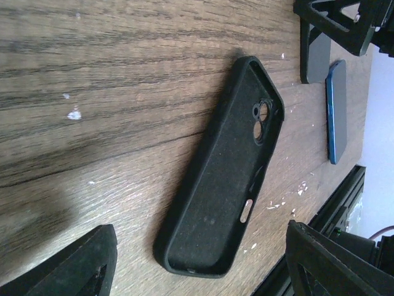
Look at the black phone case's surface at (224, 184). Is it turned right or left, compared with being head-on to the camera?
Right.
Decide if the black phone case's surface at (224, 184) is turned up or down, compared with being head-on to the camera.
Down.
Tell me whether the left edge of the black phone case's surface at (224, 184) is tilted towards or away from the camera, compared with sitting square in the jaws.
Towards.
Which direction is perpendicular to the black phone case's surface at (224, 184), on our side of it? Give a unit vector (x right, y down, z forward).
[0.71, 0.13, -0.69]
